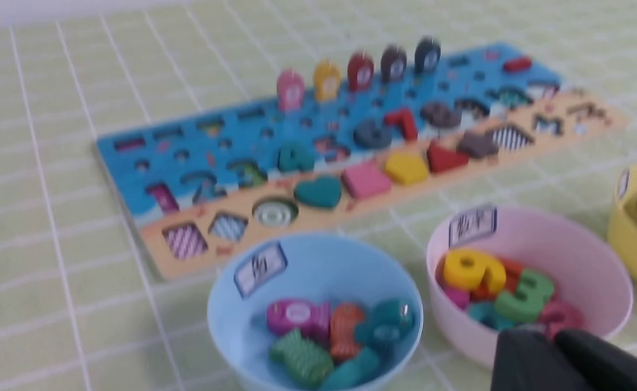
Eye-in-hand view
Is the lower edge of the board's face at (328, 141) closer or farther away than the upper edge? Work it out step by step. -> Normal (right, down, forward): [0.05, -0.77, -0.64]
Result: Closer
